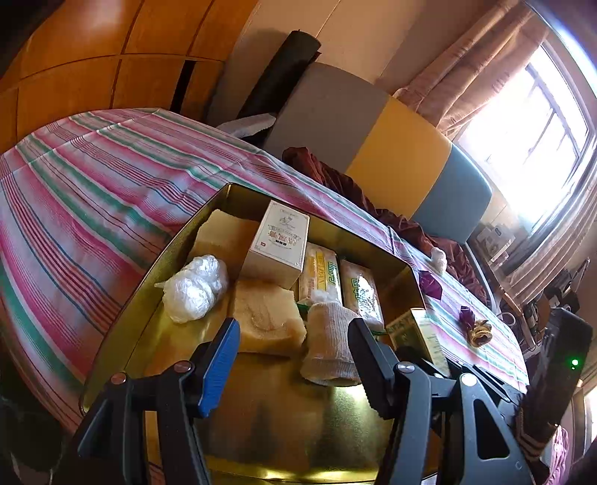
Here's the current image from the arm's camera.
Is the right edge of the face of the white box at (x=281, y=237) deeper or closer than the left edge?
Deeper.

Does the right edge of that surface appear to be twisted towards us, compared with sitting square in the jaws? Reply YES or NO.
NO

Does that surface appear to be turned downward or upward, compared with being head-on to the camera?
Up.

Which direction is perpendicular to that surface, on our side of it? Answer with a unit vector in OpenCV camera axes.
(0.41, -0.70, -0.59)

